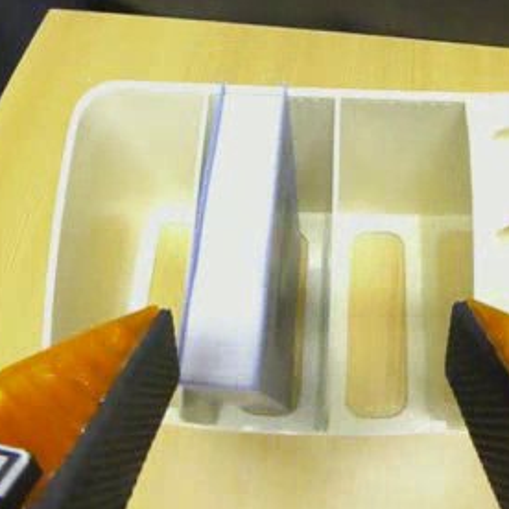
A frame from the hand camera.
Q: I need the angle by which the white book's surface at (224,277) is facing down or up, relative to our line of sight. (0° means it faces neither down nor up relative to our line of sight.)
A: up by 16 degrees
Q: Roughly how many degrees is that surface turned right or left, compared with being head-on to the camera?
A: left by 5 degrees
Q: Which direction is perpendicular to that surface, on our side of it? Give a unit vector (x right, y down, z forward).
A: (-0.03, -0.31, -0.95)
